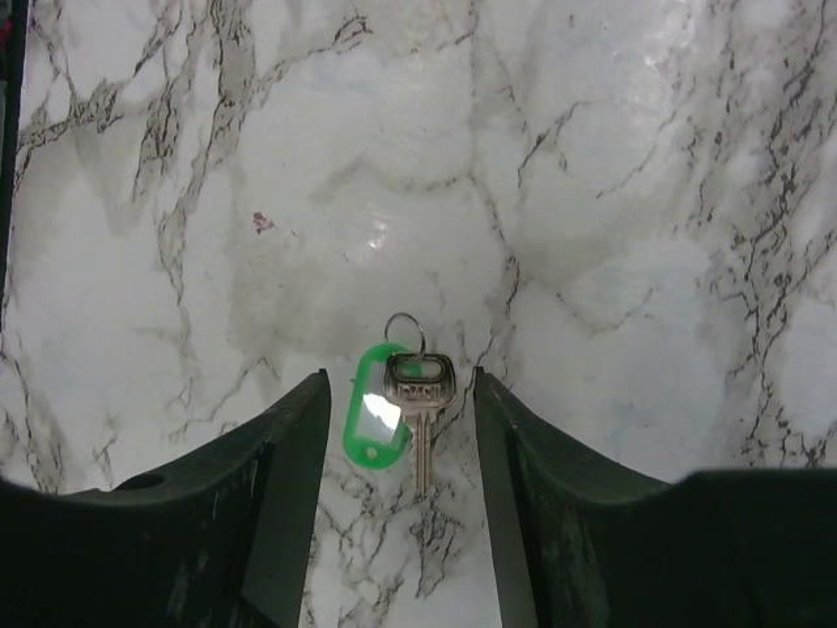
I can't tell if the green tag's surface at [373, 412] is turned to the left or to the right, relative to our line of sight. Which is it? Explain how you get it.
Normal (right, down, forward): (-0.20, 0.19, -0.96)
Result: To the left
